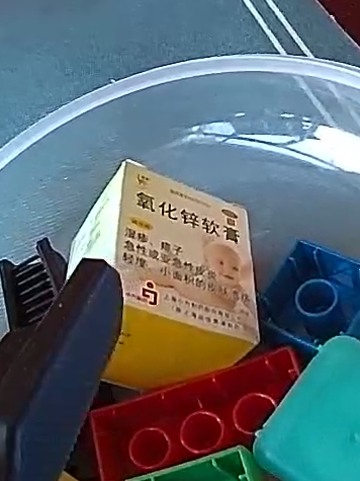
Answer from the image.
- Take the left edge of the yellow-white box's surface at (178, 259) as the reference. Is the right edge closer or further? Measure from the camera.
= further
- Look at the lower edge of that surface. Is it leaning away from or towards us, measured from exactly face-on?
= towards us
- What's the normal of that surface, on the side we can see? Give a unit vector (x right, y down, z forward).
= x=0.49, y=-0.54, z=-0.69
